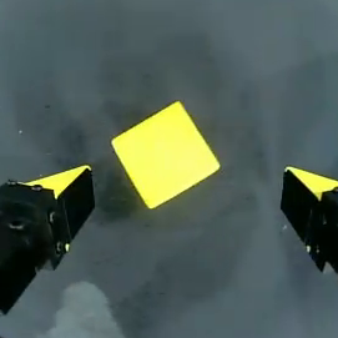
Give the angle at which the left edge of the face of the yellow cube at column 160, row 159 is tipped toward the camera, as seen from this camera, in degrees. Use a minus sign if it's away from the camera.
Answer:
0
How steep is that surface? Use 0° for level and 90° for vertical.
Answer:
4°
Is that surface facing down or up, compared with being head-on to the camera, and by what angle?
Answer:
up by 3°
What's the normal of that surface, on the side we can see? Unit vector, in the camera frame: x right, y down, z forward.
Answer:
x=0.03, y=-0.01, z=-1.00
